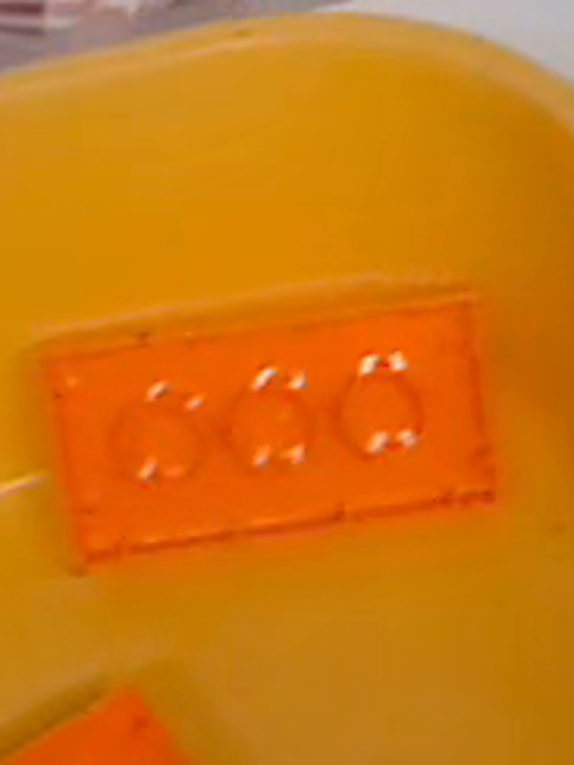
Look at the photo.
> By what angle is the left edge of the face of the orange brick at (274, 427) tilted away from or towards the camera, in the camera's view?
away from the camera by 2 deg
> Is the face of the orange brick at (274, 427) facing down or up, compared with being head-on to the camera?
down
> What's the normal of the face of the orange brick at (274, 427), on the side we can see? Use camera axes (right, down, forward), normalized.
[-0.03, 0.15, -0.99]
